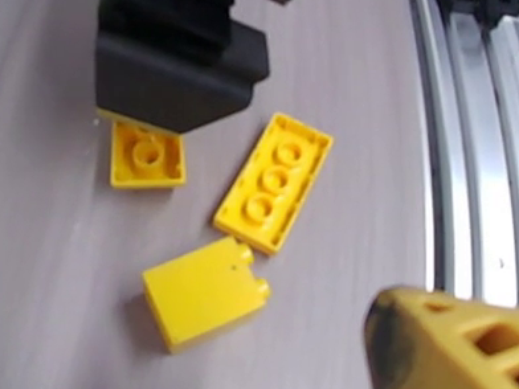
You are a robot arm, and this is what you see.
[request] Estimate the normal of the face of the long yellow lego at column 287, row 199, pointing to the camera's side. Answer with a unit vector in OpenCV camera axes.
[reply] [0.18, -0.38, -0.91]
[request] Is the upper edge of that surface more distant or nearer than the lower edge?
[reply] More distant.
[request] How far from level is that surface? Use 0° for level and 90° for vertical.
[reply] 2°.
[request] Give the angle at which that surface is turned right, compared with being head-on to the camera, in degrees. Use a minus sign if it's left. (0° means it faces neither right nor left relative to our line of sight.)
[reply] 14
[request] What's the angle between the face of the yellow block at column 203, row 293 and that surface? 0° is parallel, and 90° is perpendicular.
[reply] 1°.
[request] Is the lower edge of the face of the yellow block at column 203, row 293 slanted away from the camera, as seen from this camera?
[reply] Nope.
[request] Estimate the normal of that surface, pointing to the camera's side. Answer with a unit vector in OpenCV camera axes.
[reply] [0.17, -0.40, -0.90]
